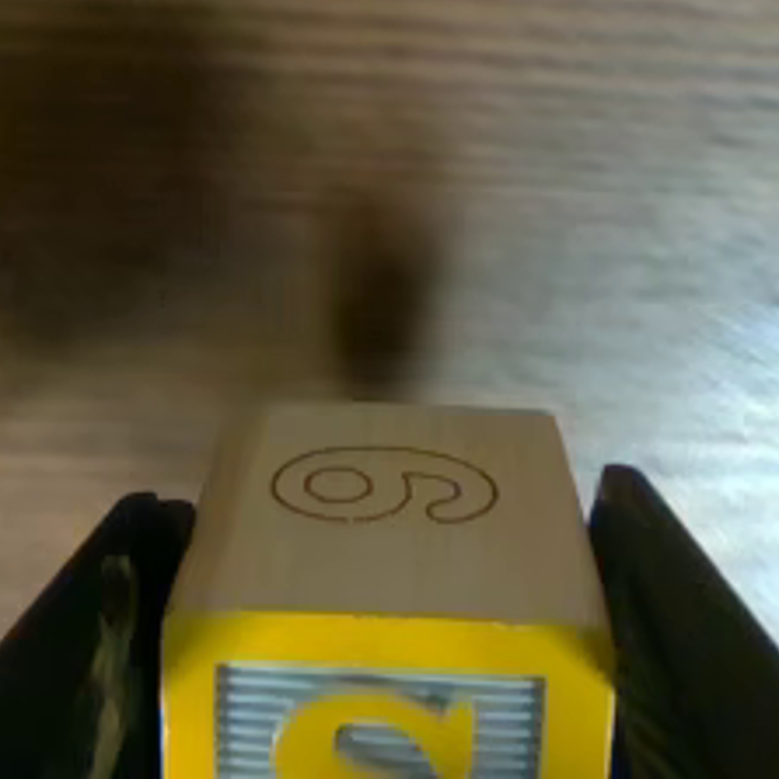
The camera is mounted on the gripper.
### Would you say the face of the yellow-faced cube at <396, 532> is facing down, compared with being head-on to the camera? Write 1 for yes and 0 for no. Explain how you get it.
Normal (right, down, forward): x=0.05, y=-0.87, z=-0.48
Result: 0

